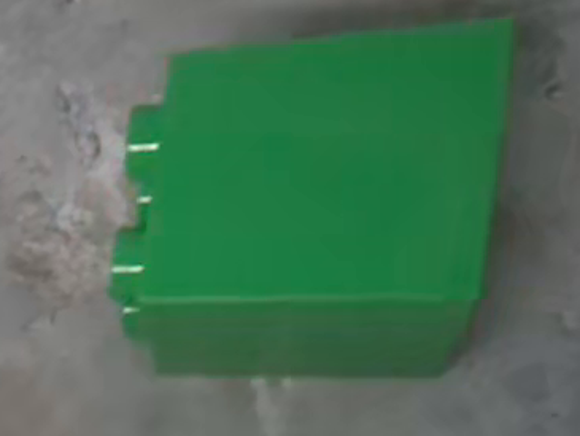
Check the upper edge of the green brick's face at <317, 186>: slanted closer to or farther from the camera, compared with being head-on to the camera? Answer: farther
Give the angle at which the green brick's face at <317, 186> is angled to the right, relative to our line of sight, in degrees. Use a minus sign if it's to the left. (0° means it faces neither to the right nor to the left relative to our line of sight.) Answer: 1
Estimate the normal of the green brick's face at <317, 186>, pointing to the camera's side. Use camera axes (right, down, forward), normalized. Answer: [0.00, -0.38, -0.93]
